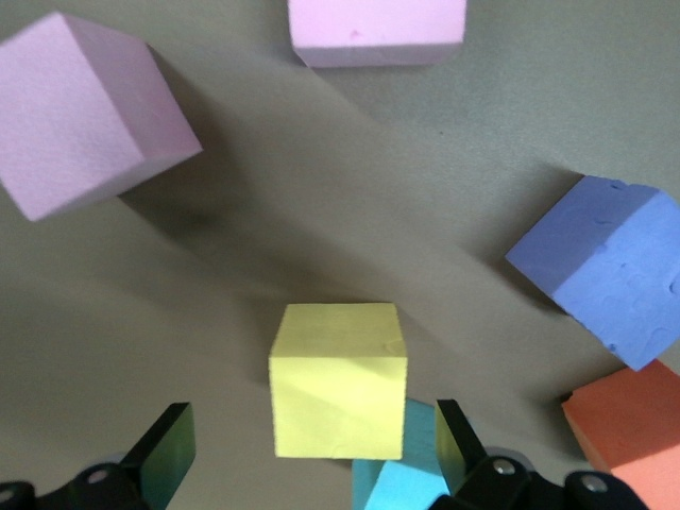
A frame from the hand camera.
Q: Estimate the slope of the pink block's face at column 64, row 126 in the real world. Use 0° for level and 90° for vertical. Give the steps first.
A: Normal (right, down, forward): (0.00, 0.29, -0.96)
Up: (-0.05, 0.30, -0.95)
Result: 2°.
